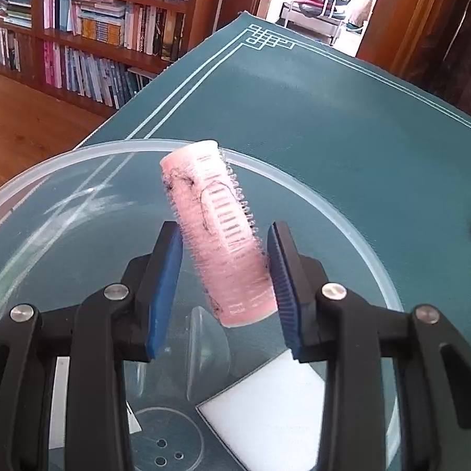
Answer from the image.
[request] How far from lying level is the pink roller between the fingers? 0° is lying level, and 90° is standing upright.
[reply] 25 degrees
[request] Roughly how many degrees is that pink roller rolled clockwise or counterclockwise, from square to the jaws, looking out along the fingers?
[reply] Counterclockwise by 25 degrees
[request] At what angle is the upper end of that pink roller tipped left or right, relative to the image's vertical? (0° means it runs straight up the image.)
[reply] Left by 22 degrees
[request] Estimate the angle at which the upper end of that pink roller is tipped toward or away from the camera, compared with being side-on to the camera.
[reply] Away by 1 degree
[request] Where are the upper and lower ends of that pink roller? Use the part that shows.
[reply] (185, 145) and (257, 322)
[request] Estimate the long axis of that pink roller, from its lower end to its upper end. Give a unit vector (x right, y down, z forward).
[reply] x=-0.38, y=-0.93, z=0.00
